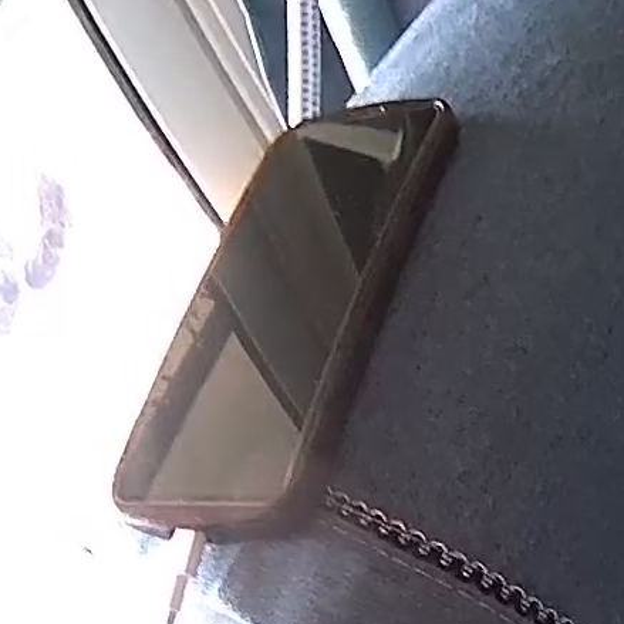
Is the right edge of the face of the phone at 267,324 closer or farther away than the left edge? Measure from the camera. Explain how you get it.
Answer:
Normal (right, down, forward): x=-0.44, y=-0.64, z=-0.63
Result: closer
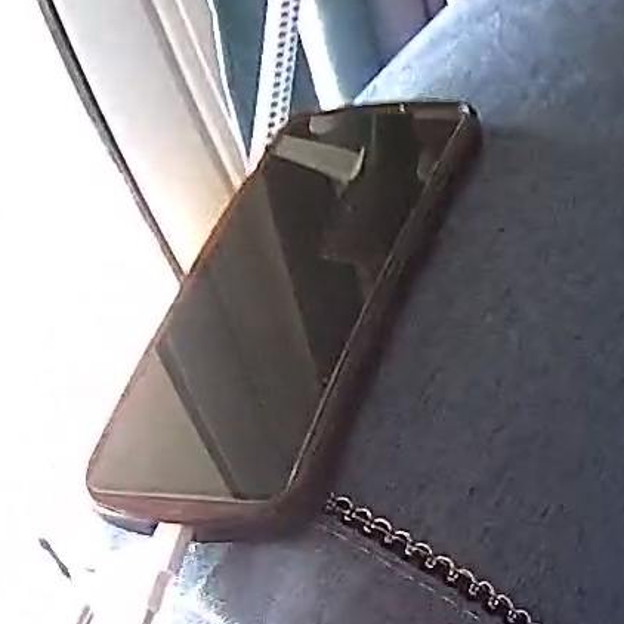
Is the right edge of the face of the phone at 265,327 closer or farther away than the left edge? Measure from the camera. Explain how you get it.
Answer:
Normal (right, down, forward): x=-0.31, y=-0.70, z=-0.64
Result: closer
